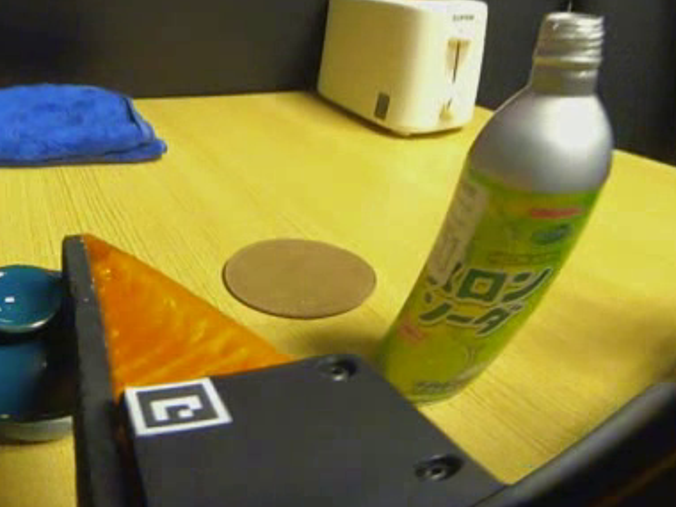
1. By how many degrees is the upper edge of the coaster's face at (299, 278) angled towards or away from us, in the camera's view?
57 degrees away from us
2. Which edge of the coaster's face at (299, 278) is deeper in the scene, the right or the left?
the right edge
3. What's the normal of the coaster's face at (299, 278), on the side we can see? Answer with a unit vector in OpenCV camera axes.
[0.17, -0.85, -0.50]
